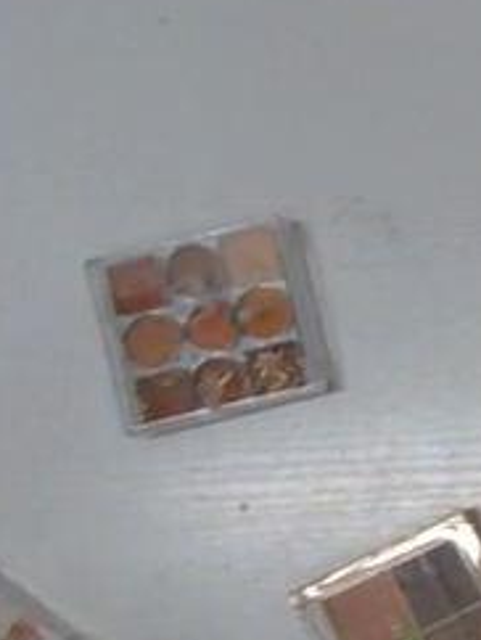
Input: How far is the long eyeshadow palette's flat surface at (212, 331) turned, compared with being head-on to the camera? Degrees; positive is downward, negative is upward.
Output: -8
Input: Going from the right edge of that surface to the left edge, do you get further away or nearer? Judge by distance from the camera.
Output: further away
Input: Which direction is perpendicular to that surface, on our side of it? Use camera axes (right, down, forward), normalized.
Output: [-0.46, -0.13, -0.88]
